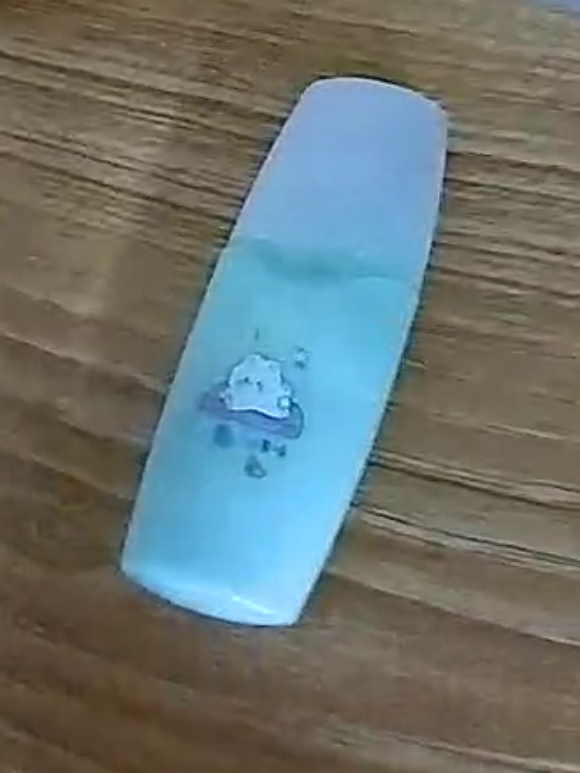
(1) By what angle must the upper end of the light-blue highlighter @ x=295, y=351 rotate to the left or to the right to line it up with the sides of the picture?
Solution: Turn it 19° left
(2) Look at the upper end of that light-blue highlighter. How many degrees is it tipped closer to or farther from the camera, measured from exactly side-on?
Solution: 24° farther
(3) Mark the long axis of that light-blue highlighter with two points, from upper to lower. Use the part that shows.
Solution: x=386, y=80 and x=201, y=618
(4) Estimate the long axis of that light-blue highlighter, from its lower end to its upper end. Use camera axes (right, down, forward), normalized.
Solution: (0.30, -0.89, 0.34)
